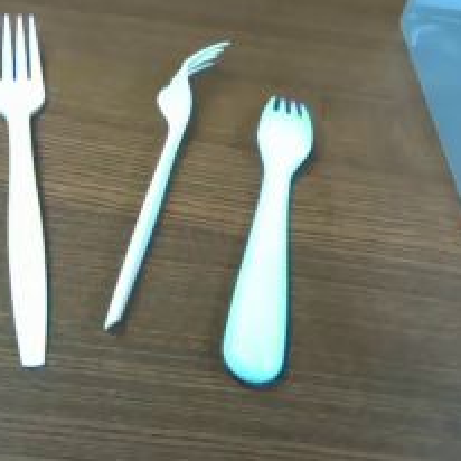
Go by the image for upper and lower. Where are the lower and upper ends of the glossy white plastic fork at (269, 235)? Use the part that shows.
(248, 382) and (289, 99)

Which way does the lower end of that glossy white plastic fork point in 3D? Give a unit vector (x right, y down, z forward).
x=-0.16, y=0.74, z=-0.65

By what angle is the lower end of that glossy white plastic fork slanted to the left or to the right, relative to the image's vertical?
left by 8 deg

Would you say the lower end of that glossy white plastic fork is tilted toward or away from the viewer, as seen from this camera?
toward

